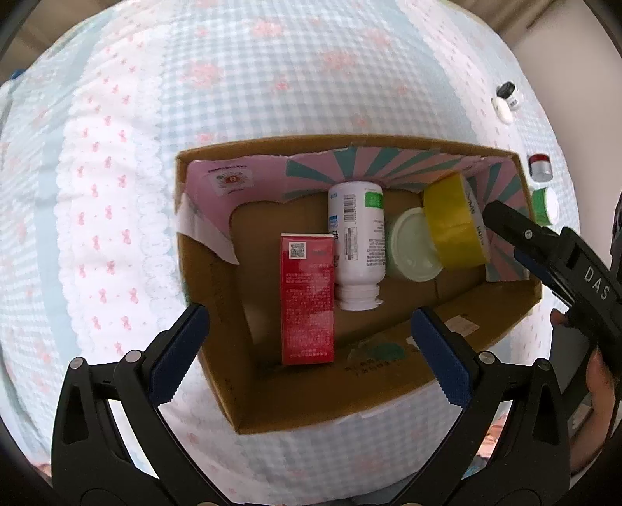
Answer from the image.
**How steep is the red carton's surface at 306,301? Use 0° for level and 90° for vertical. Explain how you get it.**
Normal (right, down, forward): (0.15, 0.01, -0.99)
Up: (0.18, -0.03, -0.98)
Result: 3°.

